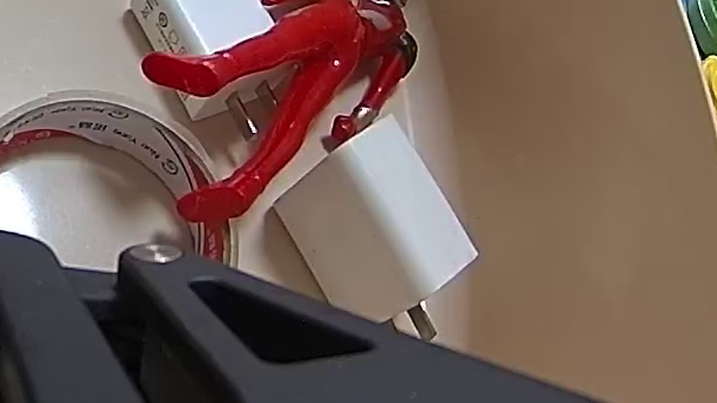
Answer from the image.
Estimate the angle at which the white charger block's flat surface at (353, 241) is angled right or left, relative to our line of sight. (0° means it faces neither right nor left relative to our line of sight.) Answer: left by 38 degrees
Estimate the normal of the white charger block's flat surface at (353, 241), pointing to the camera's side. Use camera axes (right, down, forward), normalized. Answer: x=-0.58, y=0.29, z=-0.76
